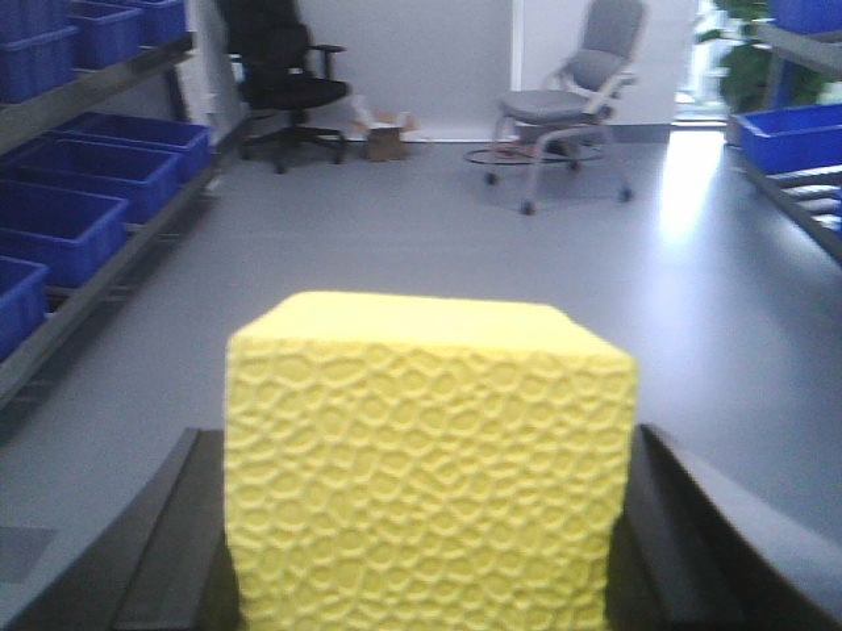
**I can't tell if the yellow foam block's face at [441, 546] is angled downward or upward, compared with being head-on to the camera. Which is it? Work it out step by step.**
Normal (right, down, forward): [0.07, 0.22, -0.97]
Result: Down.

